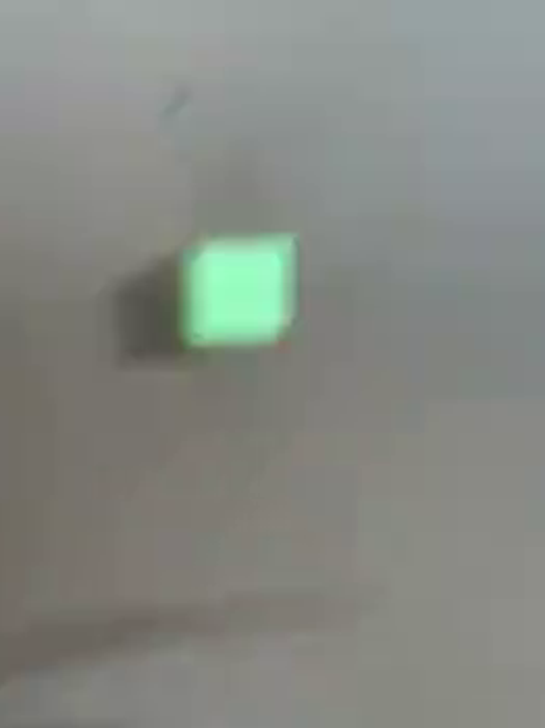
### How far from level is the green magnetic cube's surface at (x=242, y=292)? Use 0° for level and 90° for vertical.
4 deg

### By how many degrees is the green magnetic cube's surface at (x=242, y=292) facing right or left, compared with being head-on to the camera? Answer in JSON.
{"direction": "right", "degrees": 13}

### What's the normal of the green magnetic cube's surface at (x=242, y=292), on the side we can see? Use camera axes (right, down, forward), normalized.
[0.25, 0.13, -0.96]

